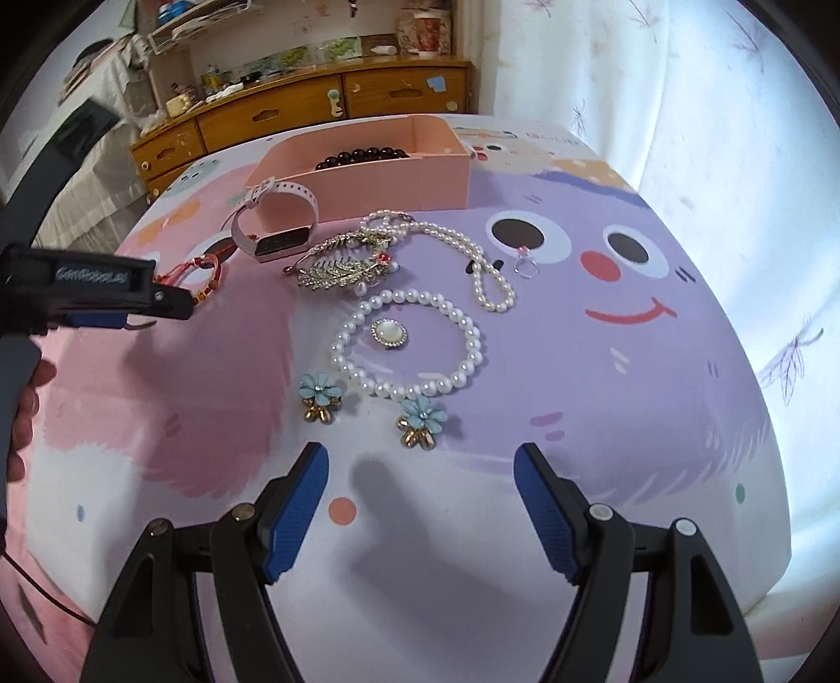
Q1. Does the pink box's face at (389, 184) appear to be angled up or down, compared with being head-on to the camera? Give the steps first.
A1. Normal (right, down, forward): (0.09, 0.81, -0.57)
Result: down

